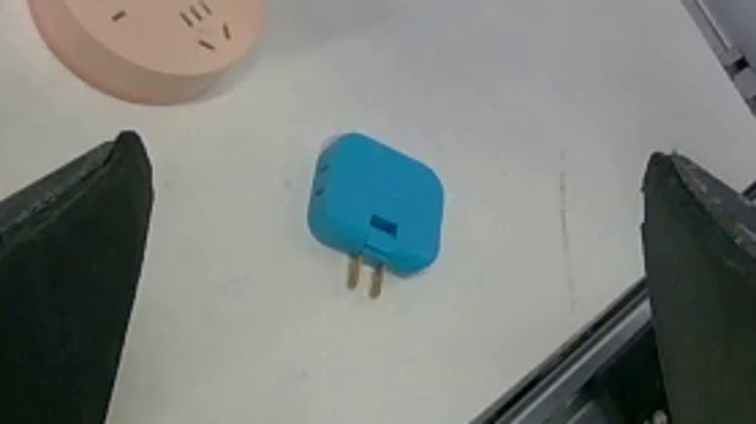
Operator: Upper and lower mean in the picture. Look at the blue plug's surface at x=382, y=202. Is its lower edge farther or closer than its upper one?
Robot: closer
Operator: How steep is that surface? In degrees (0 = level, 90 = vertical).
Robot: 1°
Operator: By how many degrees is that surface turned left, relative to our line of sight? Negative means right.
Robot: -36
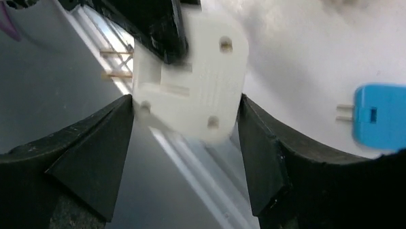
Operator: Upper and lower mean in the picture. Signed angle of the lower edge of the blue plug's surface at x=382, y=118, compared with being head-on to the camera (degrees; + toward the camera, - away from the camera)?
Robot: -2
